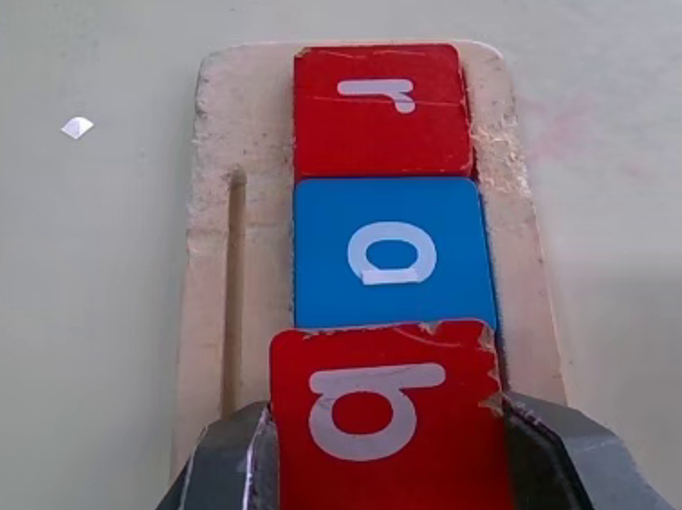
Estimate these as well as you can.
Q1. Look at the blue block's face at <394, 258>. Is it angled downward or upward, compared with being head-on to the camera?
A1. Up

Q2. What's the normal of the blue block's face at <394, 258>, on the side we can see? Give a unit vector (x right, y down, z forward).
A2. (0.01, -0.55, -0.83)

